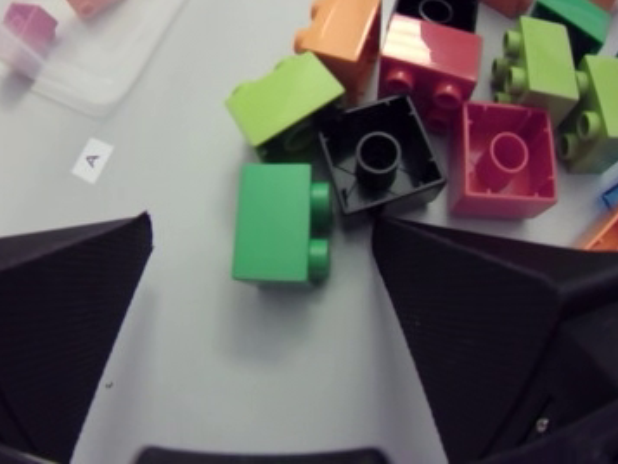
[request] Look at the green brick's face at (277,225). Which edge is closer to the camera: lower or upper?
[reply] The lower edge.
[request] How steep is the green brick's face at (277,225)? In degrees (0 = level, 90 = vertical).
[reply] 1°.
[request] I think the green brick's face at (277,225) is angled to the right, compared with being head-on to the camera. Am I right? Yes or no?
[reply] No.
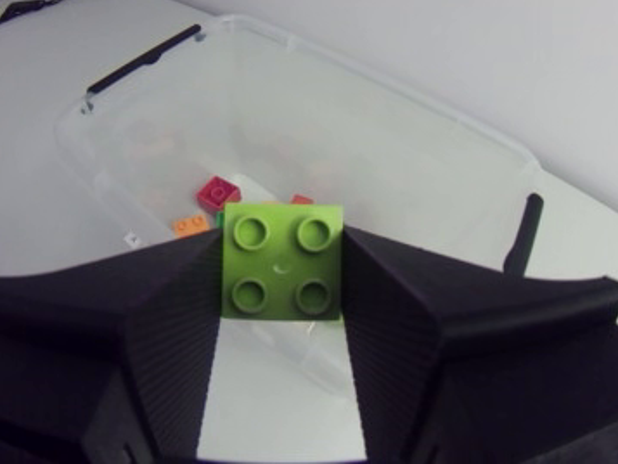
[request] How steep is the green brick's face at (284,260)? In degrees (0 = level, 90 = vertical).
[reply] 33°.
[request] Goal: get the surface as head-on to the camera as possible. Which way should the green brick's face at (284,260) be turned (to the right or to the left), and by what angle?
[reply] Turn it 3° to the left.
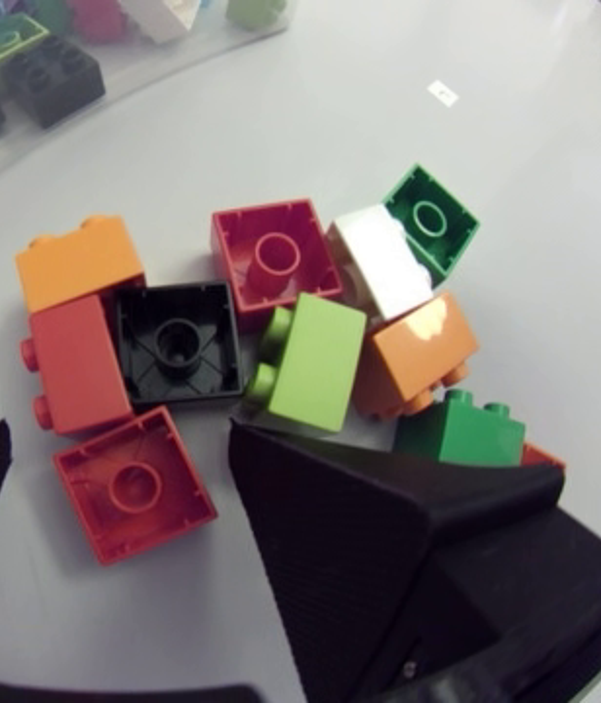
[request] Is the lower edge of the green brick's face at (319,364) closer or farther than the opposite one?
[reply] Closer.
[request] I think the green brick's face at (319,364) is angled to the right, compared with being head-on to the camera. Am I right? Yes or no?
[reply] Yes.
